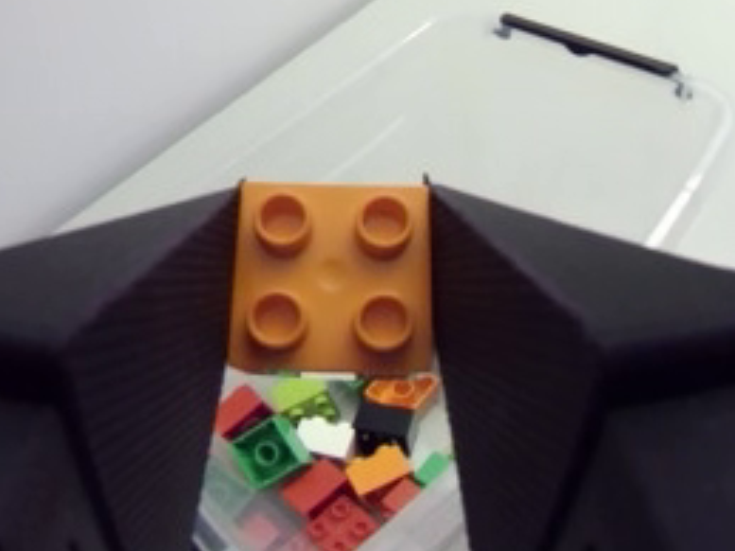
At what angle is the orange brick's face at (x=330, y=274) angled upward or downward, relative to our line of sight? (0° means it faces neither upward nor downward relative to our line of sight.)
3° upward.
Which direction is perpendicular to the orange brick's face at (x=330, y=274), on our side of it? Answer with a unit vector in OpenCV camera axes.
x=0.03, y=-0.05, z=-1.00
